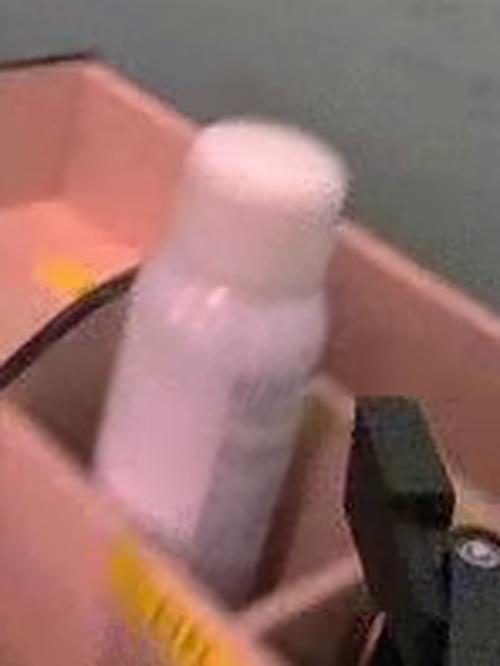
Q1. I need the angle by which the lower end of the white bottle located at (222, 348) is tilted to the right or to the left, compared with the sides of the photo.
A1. Left by 12°

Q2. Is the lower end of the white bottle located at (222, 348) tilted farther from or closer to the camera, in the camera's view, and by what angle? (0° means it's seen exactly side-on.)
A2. Farther by 28°

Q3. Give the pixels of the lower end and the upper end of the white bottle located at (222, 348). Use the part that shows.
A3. (173, 587) and (267, 123)

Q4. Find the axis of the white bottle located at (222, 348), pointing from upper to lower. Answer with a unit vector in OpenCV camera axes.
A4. x=-0.20, y=0.88, z=0.44

